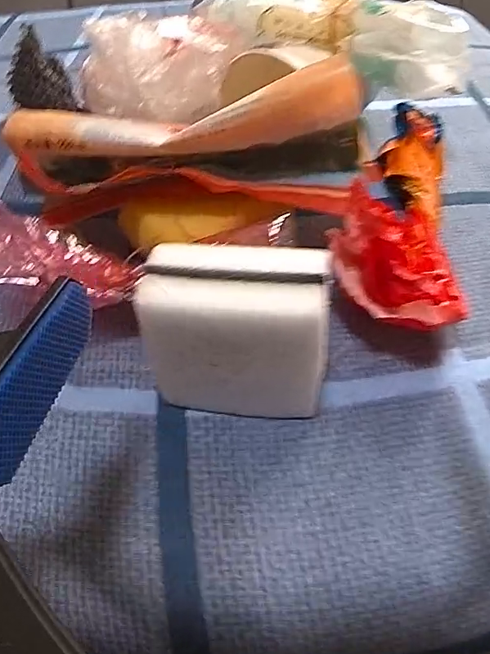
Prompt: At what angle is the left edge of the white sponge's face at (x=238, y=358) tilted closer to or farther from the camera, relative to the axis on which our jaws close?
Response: 4° farther from the camera

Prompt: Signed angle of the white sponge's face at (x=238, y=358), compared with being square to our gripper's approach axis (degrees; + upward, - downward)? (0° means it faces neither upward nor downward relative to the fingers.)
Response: -13

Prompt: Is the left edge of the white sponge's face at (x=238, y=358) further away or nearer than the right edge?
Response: Further away

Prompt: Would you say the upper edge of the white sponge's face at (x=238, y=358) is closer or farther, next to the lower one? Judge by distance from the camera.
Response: Closer

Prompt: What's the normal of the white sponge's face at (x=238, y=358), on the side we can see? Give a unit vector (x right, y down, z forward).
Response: [-0.13, 0.75, -0.65]

